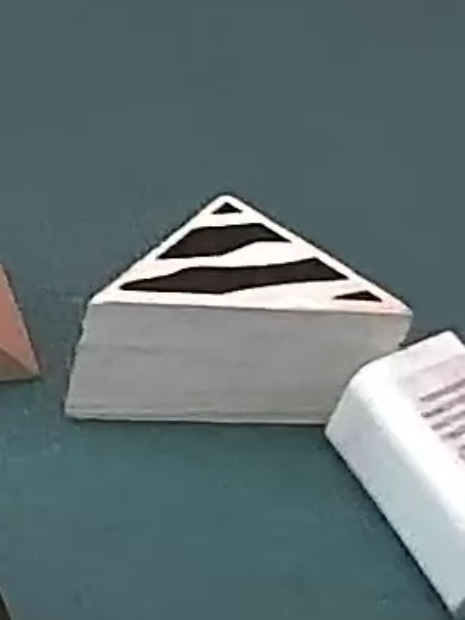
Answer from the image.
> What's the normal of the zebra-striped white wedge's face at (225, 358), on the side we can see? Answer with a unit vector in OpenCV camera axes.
(0.22, 0.68, -0.70)
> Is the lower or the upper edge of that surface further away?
lower
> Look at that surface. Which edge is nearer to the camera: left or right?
left
